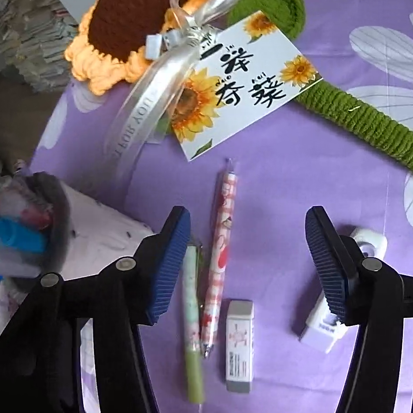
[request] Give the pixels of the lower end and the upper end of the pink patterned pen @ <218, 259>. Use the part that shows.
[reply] <206, 357> and <232, 160>
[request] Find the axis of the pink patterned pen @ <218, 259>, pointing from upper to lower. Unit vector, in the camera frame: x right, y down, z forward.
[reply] [-0.16, 0.96, -0.22]
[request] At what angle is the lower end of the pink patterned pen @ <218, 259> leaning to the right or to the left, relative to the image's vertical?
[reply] To the left by 8°.
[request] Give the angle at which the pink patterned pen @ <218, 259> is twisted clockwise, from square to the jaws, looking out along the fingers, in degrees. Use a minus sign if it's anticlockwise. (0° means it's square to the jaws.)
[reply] 8
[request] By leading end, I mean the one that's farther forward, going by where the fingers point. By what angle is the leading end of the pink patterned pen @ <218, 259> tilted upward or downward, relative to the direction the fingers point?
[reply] Upward by 48°.
